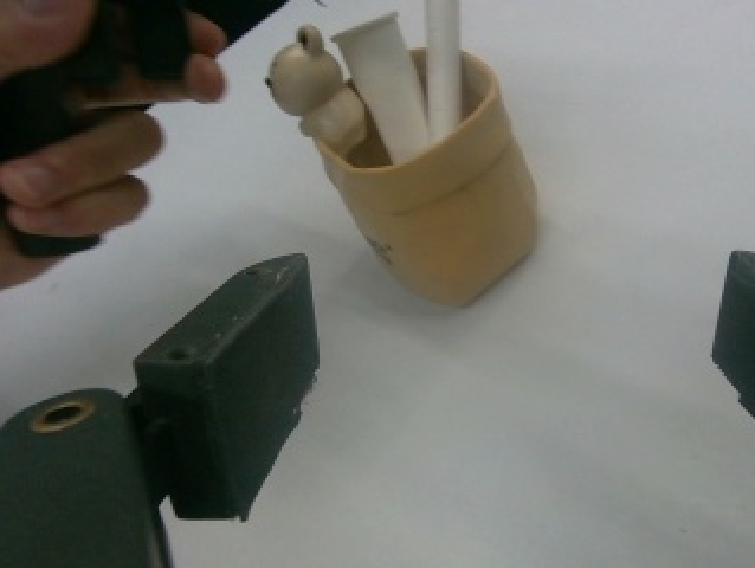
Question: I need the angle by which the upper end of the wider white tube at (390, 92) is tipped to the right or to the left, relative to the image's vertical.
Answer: 21° to the left

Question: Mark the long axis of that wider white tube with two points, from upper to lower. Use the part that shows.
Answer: (363, 22) and (415, 155)

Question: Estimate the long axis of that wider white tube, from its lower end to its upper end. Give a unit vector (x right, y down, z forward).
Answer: x=-0.40, y=-0.86, z=-0.31

